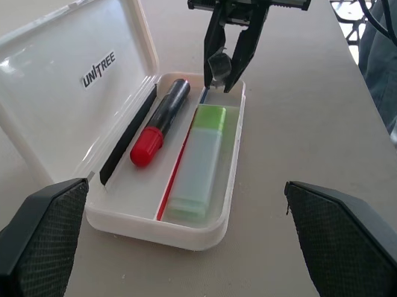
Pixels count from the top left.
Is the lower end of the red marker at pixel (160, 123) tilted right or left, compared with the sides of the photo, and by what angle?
31° left
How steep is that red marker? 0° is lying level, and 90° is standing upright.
1°
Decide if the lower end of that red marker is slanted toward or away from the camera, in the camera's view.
Toward
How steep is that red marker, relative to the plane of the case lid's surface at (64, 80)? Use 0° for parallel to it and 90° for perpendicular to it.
4°
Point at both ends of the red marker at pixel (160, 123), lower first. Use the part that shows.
(135, 164) and (185, 79)
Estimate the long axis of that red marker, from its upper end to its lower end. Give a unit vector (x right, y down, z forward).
x=-0.22, y=0.60, z=-0.77
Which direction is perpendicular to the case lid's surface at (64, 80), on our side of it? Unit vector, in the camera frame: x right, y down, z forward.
x=0.97, y=-0.05, z=-0.24
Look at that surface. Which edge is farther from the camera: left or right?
Right
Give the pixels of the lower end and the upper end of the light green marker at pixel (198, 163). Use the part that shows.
(182, 219) and (214, 105)
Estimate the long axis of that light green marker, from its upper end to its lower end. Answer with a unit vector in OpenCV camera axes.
x=-0.19, y=0.64, z=-0.74
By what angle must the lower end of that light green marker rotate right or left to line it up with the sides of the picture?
Turn it 16° right
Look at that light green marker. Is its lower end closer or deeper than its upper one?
Closer
